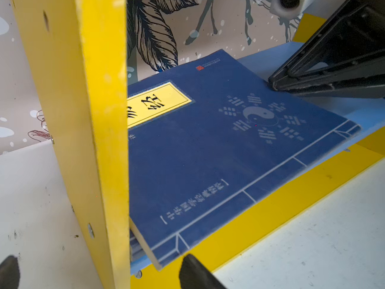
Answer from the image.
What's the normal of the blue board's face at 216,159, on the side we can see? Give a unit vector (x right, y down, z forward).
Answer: x=0.23, y=-0.68, z=-0.70
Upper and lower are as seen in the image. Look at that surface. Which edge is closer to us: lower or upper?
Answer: Lower
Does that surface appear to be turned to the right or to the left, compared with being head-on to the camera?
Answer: Right
